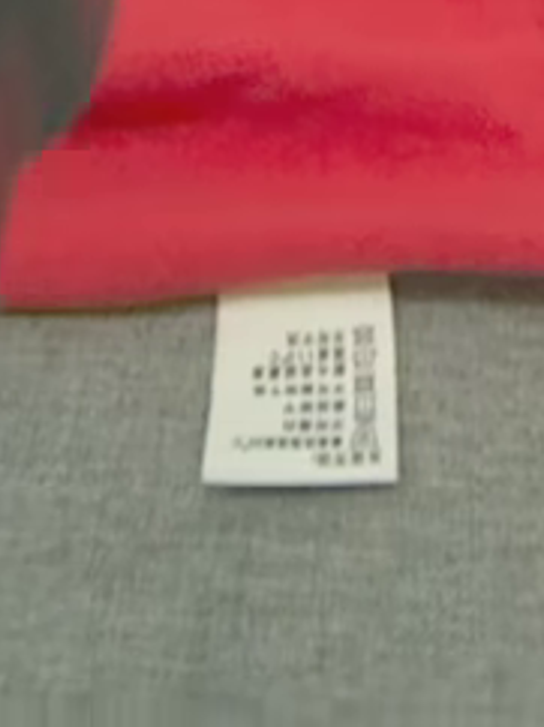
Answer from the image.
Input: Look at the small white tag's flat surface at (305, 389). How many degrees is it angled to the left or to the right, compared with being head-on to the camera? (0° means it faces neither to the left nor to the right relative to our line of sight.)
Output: 10° to the left.
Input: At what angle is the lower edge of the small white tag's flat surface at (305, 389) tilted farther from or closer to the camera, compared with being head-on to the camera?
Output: 27° closer to the camera.
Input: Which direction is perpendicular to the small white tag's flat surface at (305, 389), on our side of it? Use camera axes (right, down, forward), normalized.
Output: [-0.17, -0.46, -0.87]
